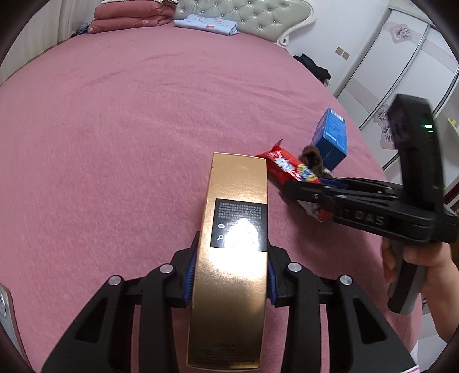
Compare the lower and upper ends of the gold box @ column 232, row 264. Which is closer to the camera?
lower

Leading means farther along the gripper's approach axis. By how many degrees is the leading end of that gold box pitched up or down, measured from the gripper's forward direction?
up by 45 deg

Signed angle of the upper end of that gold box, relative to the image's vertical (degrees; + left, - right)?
-4

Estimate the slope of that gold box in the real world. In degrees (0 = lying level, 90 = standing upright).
4 deg

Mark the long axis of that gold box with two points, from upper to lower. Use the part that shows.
column 239, row 154 and column 223, row 371

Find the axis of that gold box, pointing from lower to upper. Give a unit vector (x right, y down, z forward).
[0.08, -0.85, 0.52]

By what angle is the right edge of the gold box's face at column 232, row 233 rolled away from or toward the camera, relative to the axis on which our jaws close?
away by 5 deg

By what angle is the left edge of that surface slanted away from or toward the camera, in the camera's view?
toward by 7 deg

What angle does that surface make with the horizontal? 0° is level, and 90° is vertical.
12 deg

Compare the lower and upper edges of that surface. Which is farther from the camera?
upper

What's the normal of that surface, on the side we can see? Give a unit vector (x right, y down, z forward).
[0.10, -0.49, -0.87]

